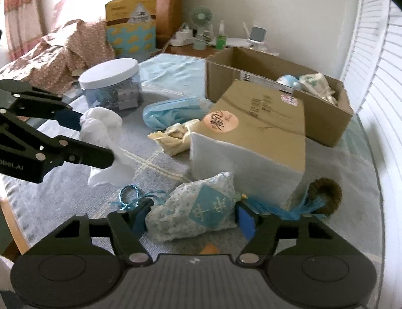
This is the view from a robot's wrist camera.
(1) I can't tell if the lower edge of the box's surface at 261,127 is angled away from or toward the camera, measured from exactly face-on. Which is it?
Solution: toward the camera
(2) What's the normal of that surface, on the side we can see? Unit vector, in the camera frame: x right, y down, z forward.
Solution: (0.04, -0.68, -0.74)
